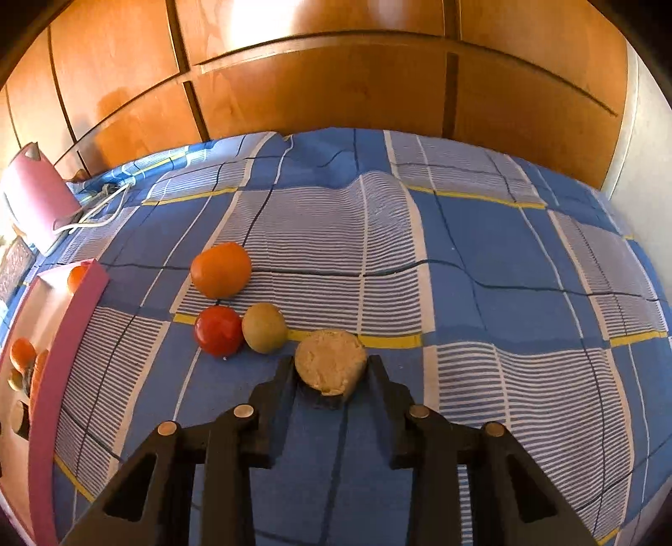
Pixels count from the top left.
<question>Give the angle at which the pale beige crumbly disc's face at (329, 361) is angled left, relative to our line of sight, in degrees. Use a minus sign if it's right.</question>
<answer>1</answer>
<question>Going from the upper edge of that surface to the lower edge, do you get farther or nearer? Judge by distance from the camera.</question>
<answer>nearer</answer>
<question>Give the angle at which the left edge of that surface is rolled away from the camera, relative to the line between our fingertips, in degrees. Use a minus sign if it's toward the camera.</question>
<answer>1</answer>
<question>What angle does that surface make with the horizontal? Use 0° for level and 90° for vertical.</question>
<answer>6°</answer>
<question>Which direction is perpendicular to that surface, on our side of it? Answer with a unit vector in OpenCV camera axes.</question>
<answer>x=0.00, y=-0.71, z=-0.70</answer>
